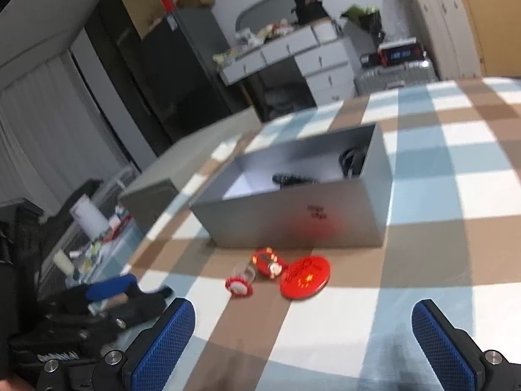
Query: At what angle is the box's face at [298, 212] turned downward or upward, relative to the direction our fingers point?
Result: 32 degrees down.
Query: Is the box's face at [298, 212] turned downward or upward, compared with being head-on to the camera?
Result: Down.
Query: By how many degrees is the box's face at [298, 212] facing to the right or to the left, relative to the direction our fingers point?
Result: 22 degrees left.
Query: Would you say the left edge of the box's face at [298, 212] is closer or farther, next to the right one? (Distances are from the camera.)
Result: Farther.
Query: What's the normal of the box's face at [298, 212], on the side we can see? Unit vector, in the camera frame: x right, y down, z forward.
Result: [-0.44, 0.61, -0.66]
